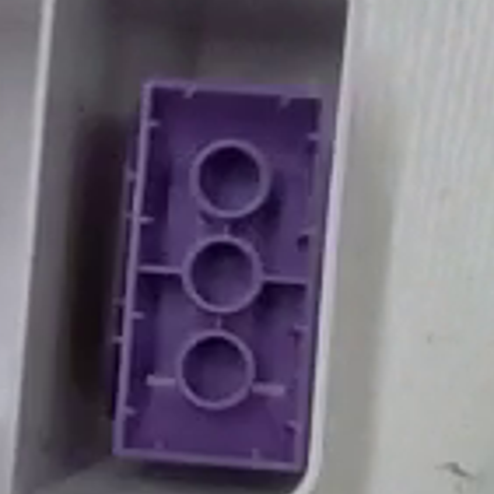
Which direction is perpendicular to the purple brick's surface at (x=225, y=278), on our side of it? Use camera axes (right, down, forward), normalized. (-0.10, 0.00, -1.00)
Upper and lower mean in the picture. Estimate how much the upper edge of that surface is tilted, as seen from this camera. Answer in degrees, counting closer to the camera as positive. 1
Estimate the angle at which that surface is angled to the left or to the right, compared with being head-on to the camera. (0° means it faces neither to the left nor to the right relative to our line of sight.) 6° left
